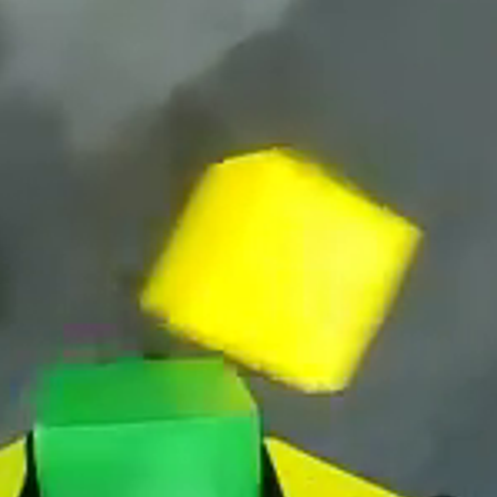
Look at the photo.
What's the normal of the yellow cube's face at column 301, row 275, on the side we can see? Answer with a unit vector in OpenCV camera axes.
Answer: (0.25, 0.10, -0.96)
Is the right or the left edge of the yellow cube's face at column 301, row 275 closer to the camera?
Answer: left
